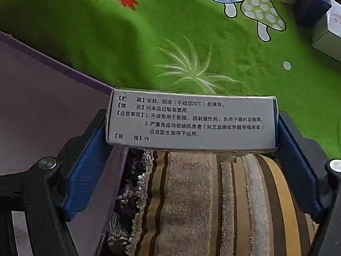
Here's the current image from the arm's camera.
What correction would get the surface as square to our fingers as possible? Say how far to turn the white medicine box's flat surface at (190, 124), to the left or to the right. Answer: turn it left by 5°
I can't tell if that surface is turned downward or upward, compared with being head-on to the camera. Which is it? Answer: up
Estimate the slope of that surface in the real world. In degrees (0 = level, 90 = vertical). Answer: 14°
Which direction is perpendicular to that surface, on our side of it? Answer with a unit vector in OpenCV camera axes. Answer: [0.00, -0.13, -0.99]
